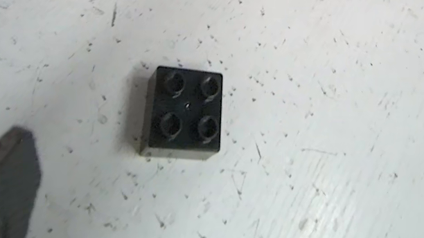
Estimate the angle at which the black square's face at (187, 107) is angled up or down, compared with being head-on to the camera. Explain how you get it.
Normal (right, down, forward): [0.28, -0.21, -0.93]
Result: Up by 14 degrees.
